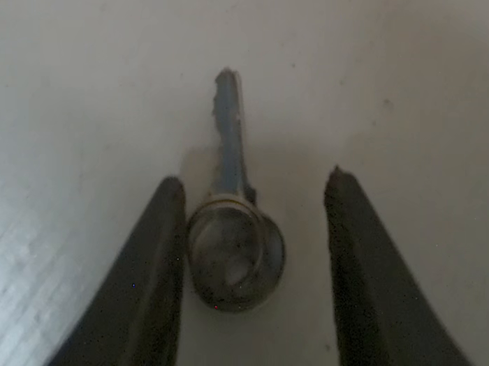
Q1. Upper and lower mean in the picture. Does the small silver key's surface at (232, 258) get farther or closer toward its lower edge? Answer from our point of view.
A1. Farther

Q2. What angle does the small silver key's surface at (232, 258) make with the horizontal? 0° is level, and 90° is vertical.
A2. 1°

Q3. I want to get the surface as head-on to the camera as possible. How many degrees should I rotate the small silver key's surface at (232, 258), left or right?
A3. Turn it 4° left

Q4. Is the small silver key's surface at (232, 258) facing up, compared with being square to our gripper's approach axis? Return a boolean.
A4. True

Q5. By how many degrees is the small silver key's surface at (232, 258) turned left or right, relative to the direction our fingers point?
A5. 8° right

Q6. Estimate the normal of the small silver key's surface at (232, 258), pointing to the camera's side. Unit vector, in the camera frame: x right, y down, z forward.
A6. [0.08, 0.19, -0.98]

